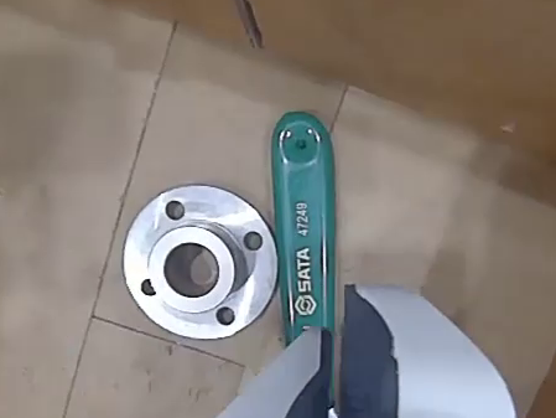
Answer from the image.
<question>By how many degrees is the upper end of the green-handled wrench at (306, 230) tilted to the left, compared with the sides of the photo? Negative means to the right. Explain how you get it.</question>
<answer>Ends: upper (302, 112); lower (310, 342)
Result: 2</answer>
